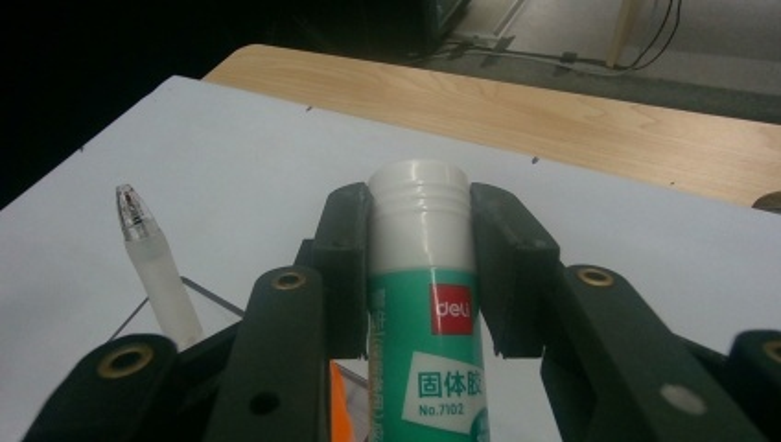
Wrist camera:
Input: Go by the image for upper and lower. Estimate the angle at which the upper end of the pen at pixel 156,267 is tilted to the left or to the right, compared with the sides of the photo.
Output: 23 degrees to the left
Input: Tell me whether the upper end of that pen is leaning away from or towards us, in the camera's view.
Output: Towards us
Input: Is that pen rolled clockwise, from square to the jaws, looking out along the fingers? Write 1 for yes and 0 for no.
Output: 0
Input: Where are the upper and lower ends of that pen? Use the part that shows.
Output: 121,185 and 189,346
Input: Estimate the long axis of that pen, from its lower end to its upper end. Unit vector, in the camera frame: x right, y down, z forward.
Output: [-0.18, -0.92, -0.34]
